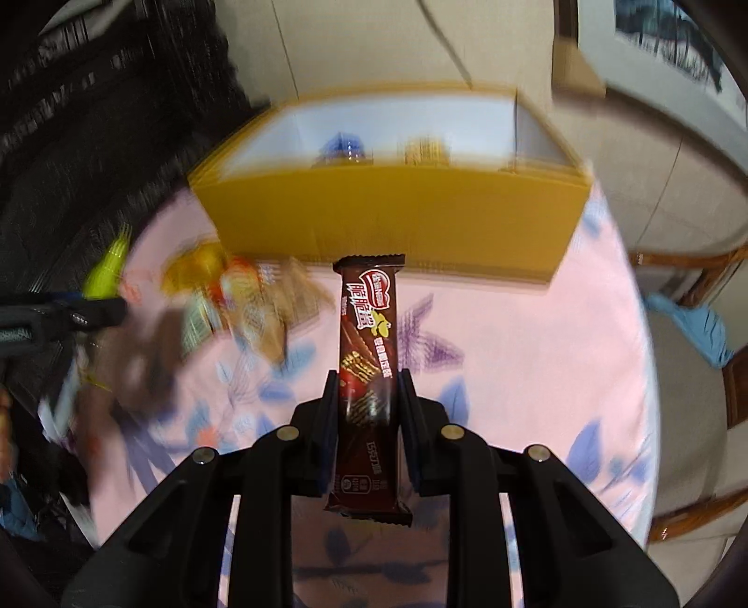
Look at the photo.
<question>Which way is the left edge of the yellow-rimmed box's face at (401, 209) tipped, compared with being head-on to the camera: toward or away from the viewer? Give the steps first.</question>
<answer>Normal (right, down, forward): x=-0.20, y=0.83, z=-0.52
Result: Away from the viewer.</answer>
